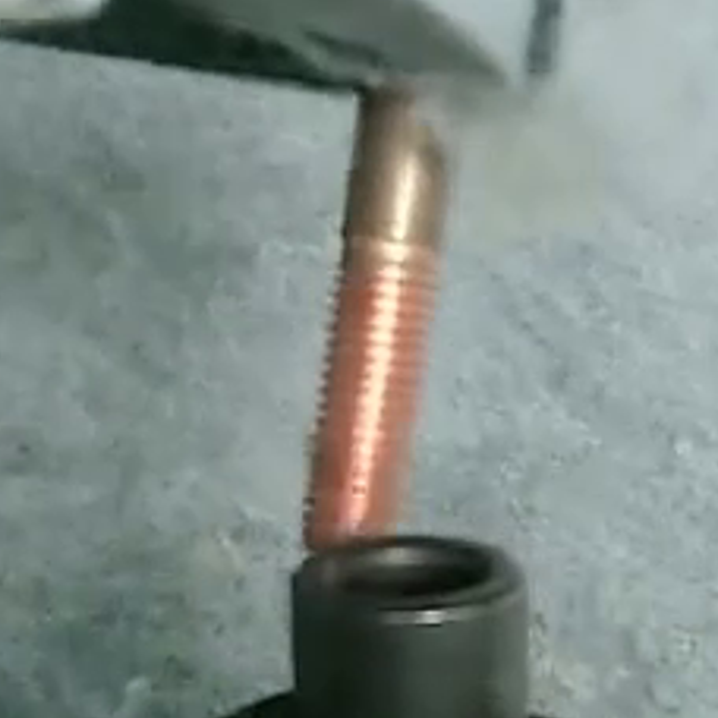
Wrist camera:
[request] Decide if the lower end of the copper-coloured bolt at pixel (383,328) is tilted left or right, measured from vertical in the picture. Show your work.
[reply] Ends: lower (347,553); upper (420,95)
Result: Left.
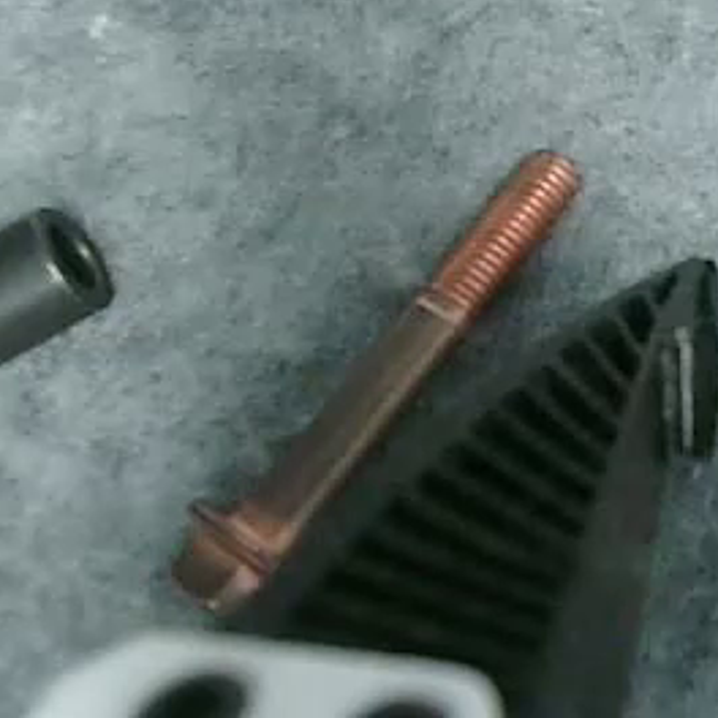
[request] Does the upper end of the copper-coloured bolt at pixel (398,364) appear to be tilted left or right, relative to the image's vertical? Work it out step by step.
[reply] Ends: upper (566,159); lower (203,603)
Result: Right.
